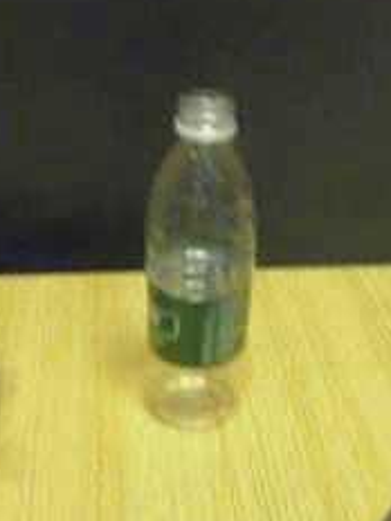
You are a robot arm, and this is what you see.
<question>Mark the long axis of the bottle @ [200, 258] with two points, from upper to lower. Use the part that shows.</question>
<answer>[208, 90] and [192, 426]</answer>
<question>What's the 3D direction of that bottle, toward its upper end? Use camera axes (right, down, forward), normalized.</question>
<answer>[0.04, -0.92, -0.38]</answer>
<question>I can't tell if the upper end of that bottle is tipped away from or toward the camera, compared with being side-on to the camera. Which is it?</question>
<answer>toward</answer>
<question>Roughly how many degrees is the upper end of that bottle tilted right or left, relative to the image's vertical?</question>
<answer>3 degrees right</answer>
